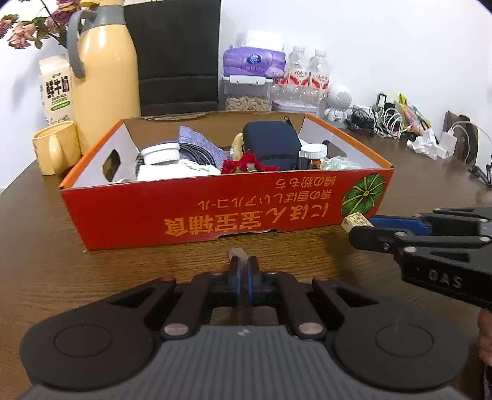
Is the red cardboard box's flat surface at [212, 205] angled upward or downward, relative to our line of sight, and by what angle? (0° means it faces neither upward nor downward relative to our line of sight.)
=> 38 degrees downward
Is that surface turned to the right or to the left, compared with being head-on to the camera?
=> To the right
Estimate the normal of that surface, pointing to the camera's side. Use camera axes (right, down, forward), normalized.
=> (0.23, 0.60, -0.77)
